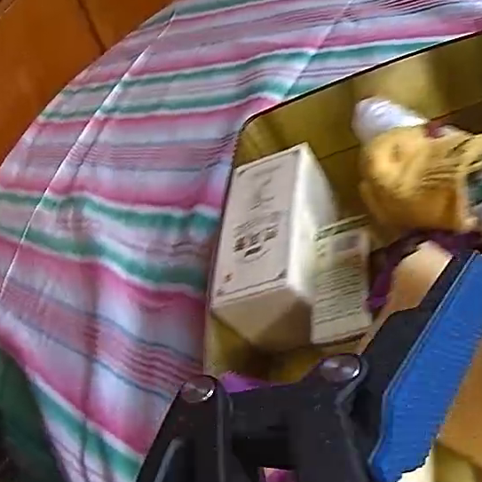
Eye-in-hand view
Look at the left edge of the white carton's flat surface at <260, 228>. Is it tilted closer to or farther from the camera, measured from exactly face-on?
farther

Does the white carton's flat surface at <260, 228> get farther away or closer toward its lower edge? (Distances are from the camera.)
closer

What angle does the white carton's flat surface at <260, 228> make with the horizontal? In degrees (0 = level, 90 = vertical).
3 degrees

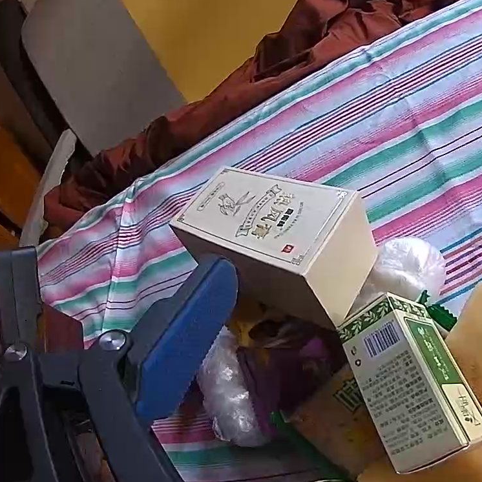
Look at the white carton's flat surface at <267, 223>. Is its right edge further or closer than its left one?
closer

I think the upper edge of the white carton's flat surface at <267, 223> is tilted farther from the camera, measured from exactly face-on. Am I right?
yes

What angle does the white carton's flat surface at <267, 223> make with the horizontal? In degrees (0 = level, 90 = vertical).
12 degrees

